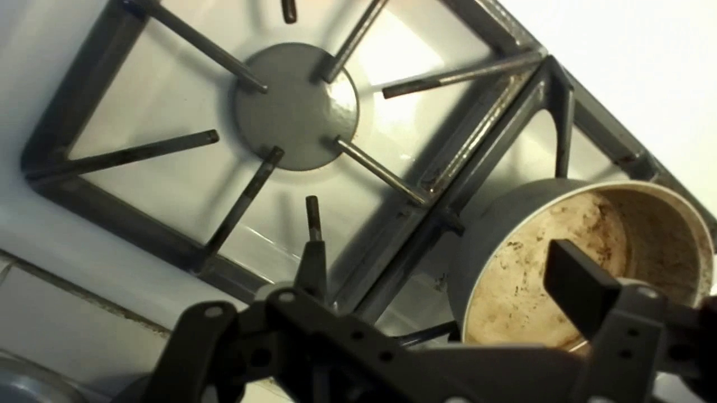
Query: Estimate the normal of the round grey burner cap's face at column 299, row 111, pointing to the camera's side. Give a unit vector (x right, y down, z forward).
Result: [0.13, 0.26, -0.96]
